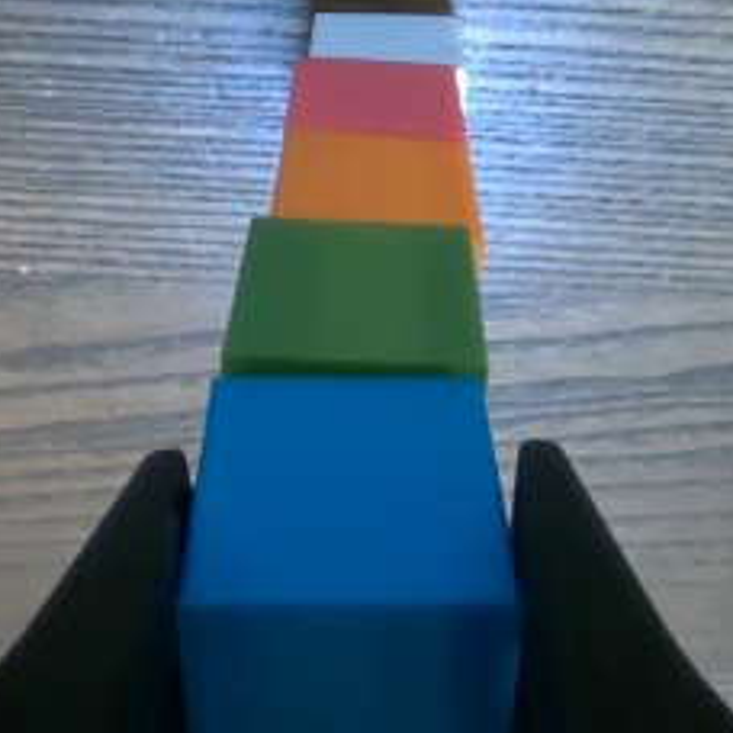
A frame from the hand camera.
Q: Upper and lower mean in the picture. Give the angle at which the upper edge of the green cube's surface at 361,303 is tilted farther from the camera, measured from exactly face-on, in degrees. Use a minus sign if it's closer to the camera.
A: 49
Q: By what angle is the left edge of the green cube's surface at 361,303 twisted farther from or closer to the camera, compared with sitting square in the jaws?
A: 0°
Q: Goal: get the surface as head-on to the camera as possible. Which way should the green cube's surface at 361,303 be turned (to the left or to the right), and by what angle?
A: turn it to the left by 4°
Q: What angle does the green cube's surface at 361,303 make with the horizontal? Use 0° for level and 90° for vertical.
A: 83°
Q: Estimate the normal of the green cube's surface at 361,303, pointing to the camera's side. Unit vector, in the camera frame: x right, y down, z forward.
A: [0.05, -0.72, -0.70]
